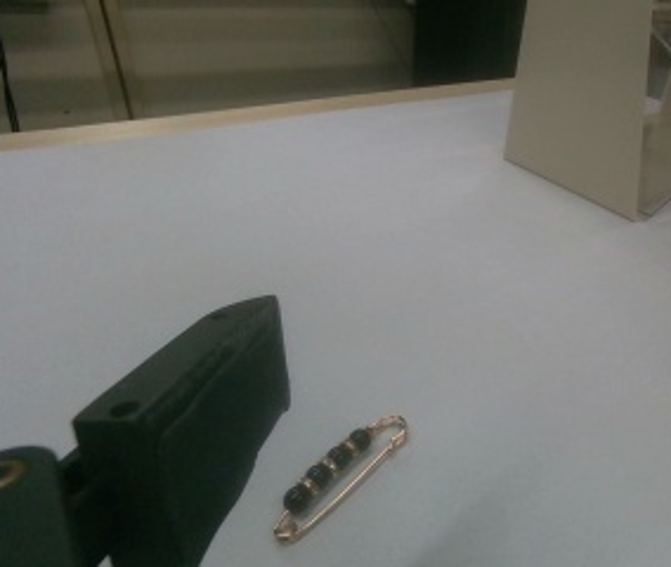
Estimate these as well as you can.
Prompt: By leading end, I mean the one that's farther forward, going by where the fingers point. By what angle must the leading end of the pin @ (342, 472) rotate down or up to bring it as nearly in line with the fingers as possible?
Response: turn it down by 10 degrees

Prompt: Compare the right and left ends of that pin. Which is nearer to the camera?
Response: the left end

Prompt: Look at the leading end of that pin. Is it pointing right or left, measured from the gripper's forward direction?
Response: right

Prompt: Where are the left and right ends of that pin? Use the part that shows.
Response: (272, 533) and (404, 418)

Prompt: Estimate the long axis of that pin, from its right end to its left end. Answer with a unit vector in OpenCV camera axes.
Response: x=-0.73, y=0.38, z=-0.56

